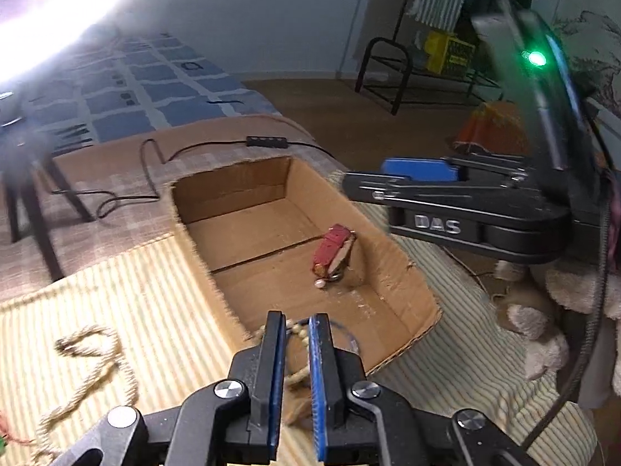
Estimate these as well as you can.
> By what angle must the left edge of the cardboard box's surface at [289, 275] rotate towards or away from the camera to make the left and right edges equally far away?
Turn it away from the camera by 11°.
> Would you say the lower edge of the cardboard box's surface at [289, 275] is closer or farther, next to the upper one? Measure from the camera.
Closer.
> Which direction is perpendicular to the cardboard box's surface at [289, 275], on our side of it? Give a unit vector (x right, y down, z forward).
[0.19, -0.72, -0.67]
